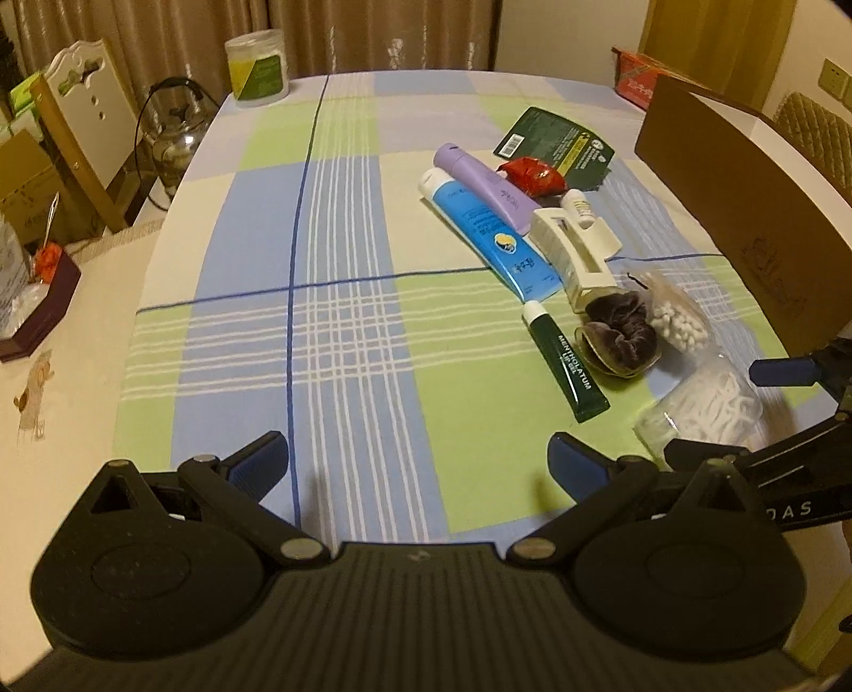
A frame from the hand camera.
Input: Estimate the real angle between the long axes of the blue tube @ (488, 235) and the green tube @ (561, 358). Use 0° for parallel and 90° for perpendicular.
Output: 17 degrees
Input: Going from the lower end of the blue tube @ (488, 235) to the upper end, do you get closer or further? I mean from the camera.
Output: further
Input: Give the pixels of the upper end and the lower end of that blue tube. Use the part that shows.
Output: (425, 173) and (547, 300)
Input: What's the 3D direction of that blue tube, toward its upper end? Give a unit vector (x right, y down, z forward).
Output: [-0.60, -0.76, 0.24]
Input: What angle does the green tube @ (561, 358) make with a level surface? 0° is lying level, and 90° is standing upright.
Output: 4 degrees
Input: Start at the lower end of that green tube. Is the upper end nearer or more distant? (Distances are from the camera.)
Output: more distant
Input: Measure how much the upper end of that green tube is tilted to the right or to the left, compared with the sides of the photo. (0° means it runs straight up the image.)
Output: 30 degrees to the left
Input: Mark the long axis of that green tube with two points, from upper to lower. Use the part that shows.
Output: (526, 301) and (594, 417)
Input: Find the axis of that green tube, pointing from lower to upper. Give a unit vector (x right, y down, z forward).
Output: [-0.38, -0.82, 0.43]
